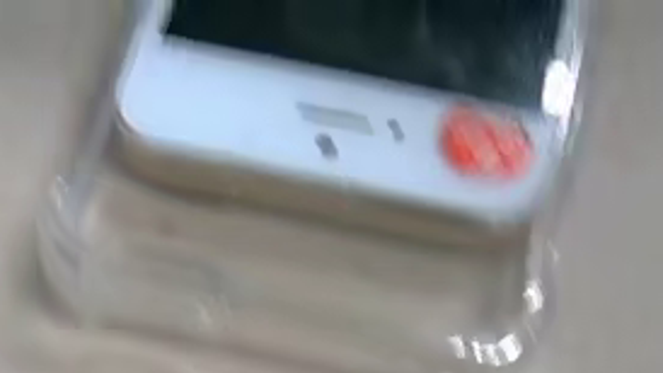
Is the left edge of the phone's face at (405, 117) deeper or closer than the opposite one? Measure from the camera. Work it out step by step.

Normal (right, down, forward): [0.13, -0.65, -0.75]
Result: closer

